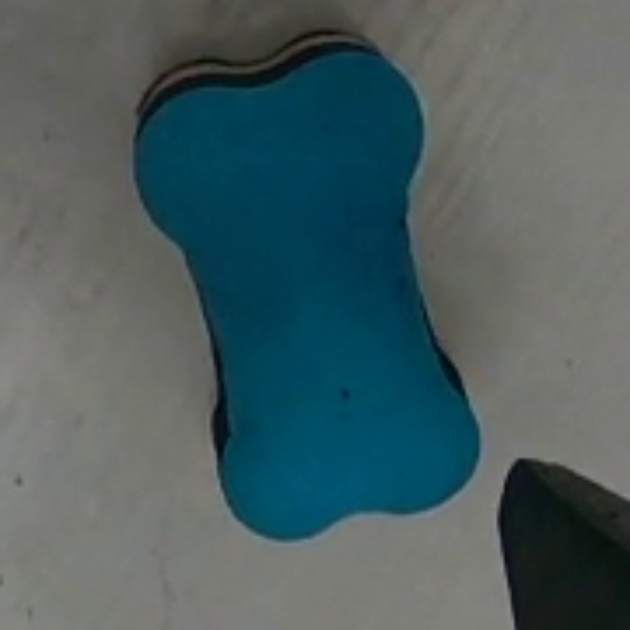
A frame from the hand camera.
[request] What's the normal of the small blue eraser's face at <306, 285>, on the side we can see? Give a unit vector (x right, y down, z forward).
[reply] (0.12, 0.33, -0.93)
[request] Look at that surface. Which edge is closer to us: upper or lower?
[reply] the upper edge
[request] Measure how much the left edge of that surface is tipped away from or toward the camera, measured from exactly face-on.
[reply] 7 deg toward the camera
